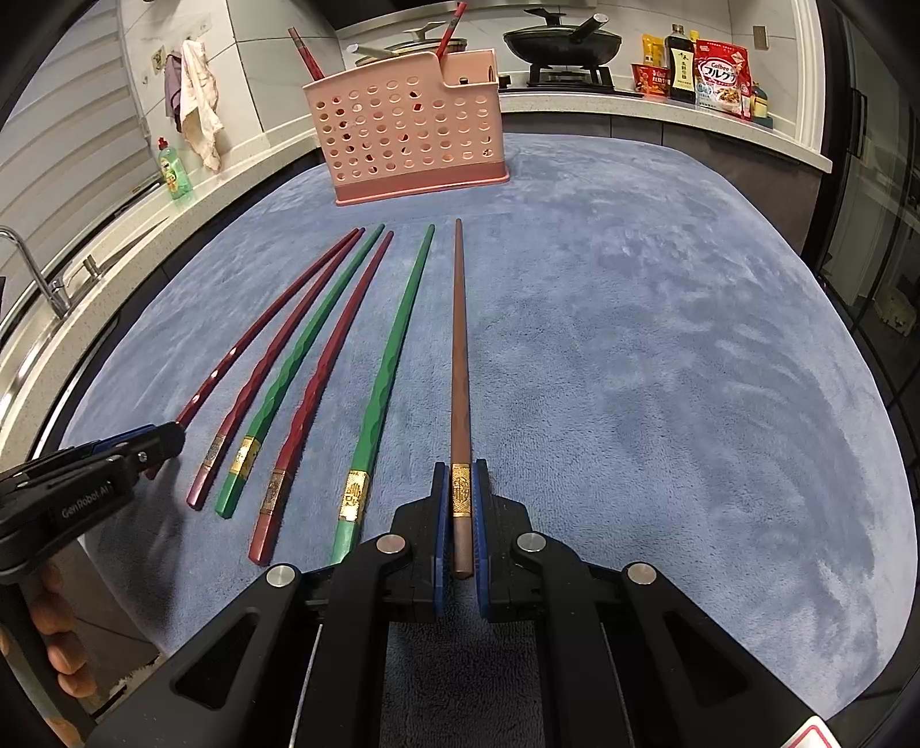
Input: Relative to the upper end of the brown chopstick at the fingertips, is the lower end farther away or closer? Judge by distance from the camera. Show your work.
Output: Ends: lower column 463, row 578; upper column 458, row 219
Axis, upper to lower (right, down, forward): [0.01, 0.73, -0.68]
Result: Closer.
